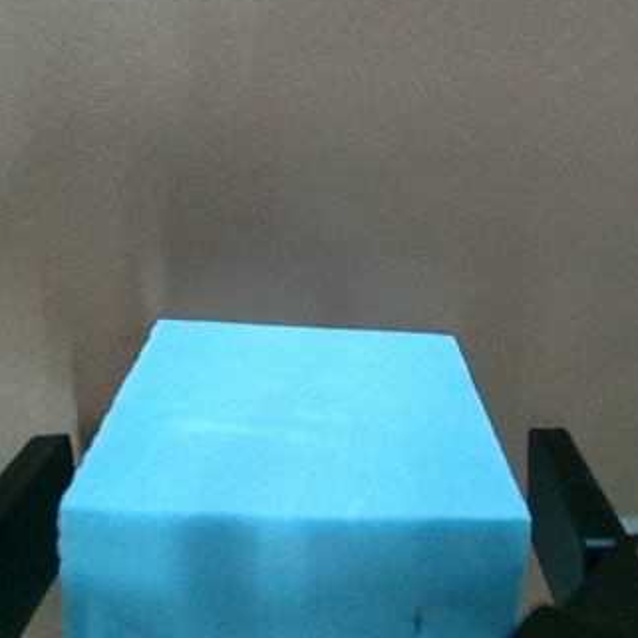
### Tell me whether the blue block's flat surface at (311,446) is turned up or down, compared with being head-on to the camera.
Up

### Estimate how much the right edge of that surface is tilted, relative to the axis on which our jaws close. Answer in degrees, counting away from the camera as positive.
5

